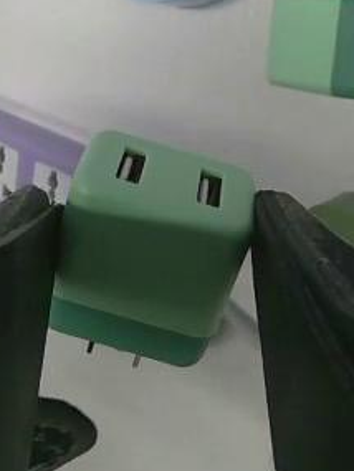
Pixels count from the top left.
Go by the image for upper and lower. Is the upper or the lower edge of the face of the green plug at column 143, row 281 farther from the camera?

Lower

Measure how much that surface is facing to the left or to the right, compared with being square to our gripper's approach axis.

Left by 6 degrees

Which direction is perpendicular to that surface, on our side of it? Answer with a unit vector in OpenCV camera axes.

x=-0.08, y=0.66, z=-0.75

